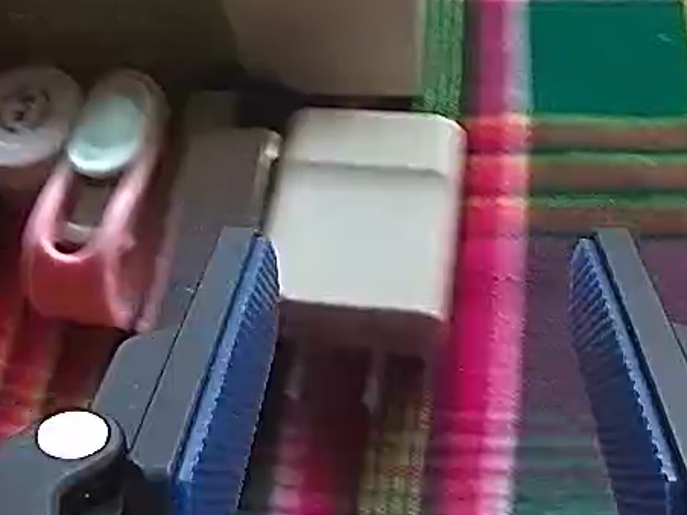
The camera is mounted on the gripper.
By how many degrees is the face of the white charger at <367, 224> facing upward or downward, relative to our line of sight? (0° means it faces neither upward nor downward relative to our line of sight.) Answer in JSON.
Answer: {"direction": "up", "degrees": 28}
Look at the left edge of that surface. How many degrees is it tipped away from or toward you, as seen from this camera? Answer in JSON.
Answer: {"direction": "away", "degrees": 4}
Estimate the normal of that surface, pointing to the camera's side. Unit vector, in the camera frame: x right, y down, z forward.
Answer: [-0.09, -0.43, -0.90]
